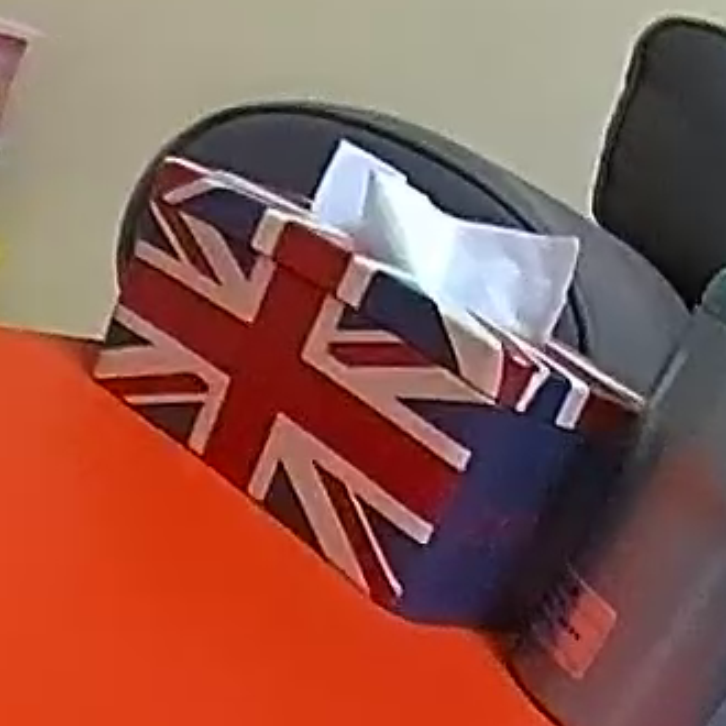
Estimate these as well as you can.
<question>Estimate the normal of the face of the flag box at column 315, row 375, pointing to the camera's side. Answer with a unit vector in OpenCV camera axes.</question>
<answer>x=-0.61, y=-0.13, z=-0.78</answer>
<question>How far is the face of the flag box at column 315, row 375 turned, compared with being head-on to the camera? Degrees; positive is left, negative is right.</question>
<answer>40</answer>
